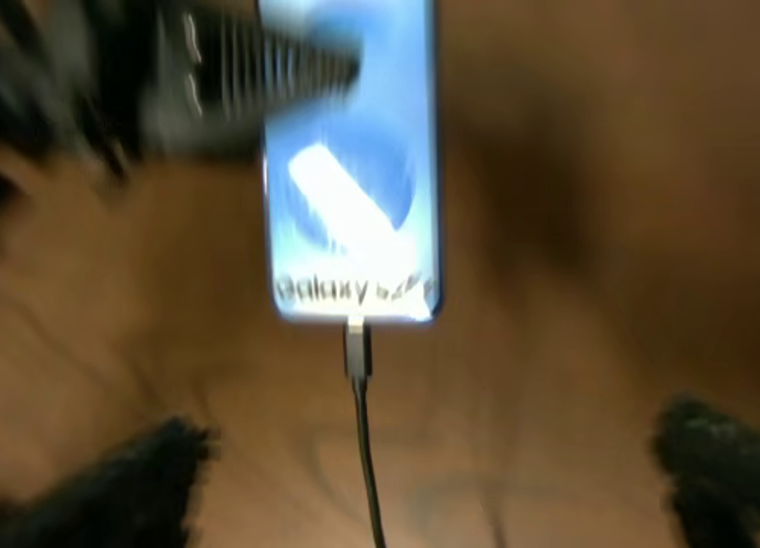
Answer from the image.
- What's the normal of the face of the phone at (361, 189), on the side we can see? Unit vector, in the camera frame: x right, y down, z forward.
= [-0.30, 0.06, -0.95]
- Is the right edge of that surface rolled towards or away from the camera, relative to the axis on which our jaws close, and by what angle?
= Towards by 13 degrees.
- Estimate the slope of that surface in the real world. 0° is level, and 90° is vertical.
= 27 degrees.
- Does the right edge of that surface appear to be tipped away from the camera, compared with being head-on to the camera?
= No.
